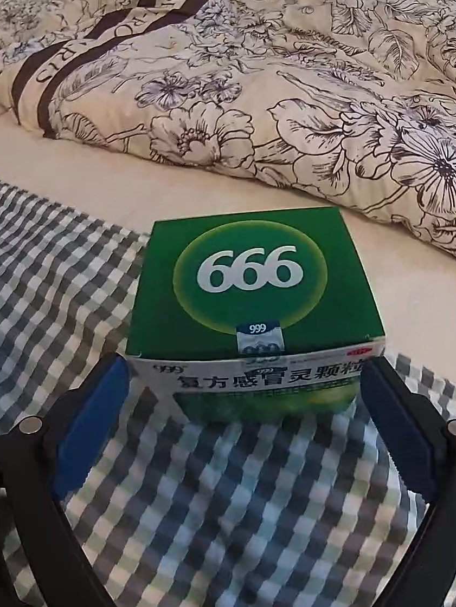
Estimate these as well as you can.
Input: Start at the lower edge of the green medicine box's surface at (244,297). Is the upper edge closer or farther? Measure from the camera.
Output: farther
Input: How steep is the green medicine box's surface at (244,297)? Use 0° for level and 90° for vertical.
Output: 8°
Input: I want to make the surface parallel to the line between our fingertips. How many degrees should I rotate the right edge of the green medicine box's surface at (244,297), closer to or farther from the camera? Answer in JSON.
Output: {"turn": "farther", "degrees": 4}
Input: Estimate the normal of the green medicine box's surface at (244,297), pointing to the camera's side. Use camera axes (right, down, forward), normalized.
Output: (-0.11, -0.56, -0.82)
